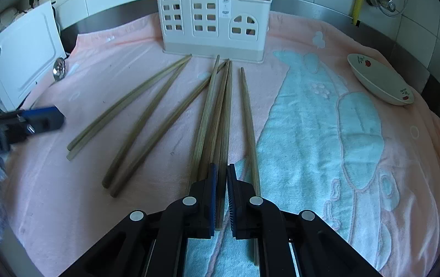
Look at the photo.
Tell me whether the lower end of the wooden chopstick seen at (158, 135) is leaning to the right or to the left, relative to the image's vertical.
Left.
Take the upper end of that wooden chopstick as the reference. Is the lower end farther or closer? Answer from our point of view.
Closer.
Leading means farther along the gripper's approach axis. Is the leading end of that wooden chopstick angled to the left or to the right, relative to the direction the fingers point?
Right.
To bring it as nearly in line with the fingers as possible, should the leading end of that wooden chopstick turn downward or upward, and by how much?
Turn it 33 degrees down.
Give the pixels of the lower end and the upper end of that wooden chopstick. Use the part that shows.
(112, 196) and (209, 78)
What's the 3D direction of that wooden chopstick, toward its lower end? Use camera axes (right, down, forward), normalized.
x=-0.41, y=0.72, z=-0.56
